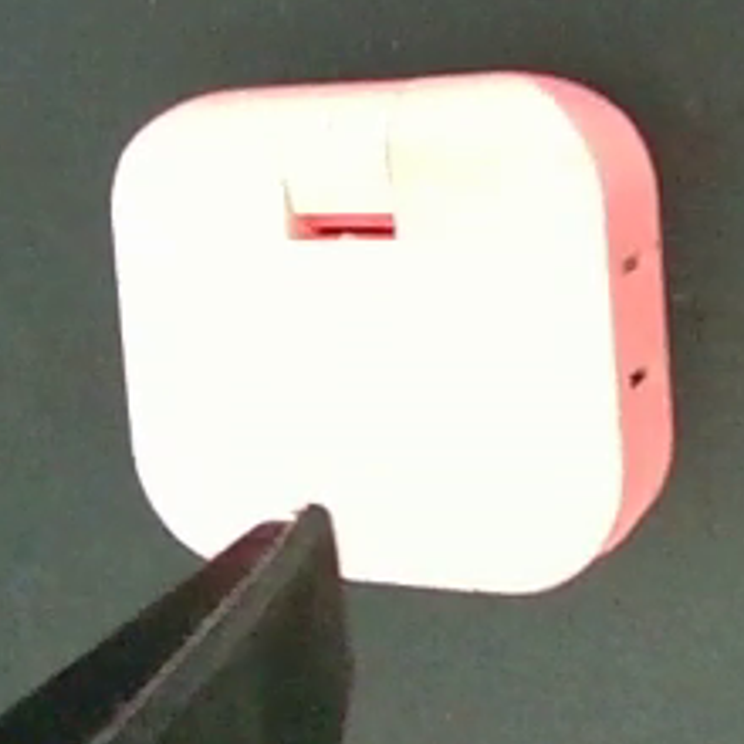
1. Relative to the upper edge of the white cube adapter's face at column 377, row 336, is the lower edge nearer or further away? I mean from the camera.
further away
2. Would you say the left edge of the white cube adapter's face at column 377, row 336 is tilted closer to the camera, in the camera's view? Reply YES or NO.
NO
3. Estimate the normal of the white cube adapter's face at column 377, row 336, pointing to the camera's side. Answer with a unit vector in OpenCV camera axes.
(-0.53, 0.20, -0.83)
